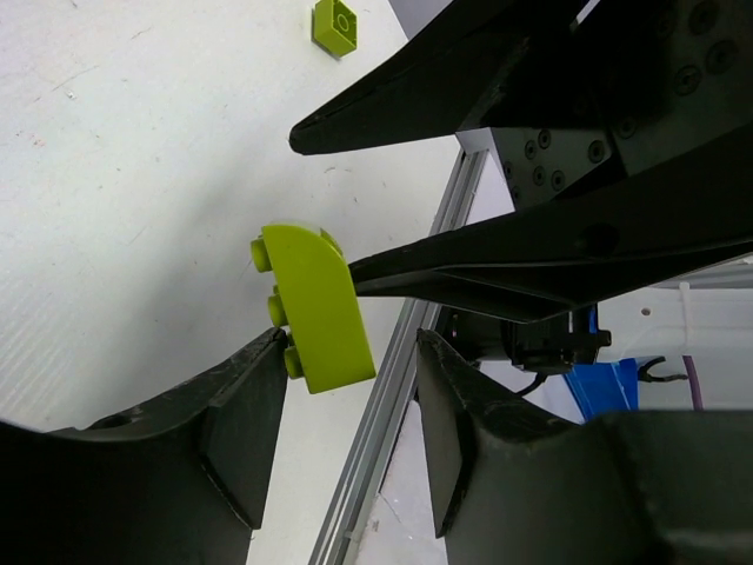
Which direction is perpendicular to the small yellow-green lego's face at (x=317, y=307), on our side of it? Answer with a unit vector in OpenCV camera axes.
[0.07, 0.19, -0.98]
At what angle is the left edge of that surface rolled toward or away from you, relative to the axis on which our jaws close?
toward by 4°
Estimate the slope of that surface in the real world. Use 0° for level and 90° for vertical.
53°
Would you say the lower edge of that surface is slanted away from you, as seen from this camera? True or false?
true
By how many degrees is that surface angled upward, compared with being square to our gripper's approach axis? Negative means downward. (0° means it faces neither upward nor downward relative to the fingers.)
39
